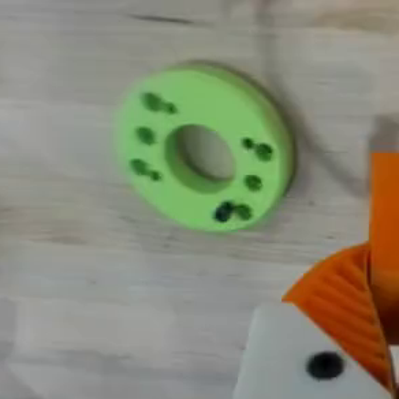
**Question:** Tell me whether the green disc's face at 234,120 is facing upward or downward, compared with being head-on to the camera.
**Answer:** downward

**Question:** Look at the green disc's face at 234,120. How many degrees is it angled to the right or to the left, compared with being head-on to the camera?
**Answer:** 20° to the left

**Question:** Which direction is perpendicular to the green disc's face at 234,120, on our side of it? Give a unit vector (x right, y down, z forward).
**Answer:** x=-0.37, y=0.44, z=-0.82

